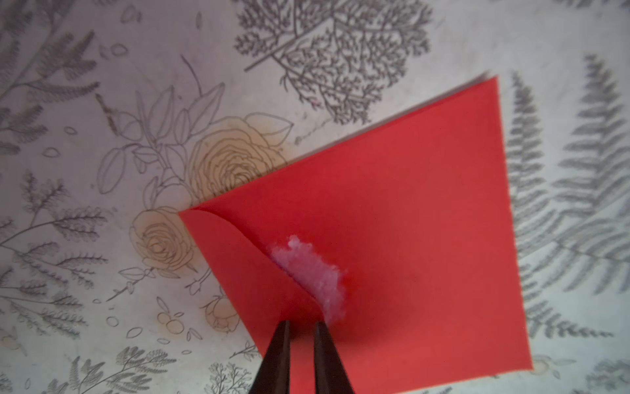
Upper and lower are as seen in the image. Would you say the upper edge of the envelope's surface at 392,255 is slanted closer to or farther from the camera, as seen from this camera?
Closer
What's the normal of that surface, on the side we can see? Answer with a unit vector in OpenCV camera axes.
x=-0.05, y=0.29, z=-0.96
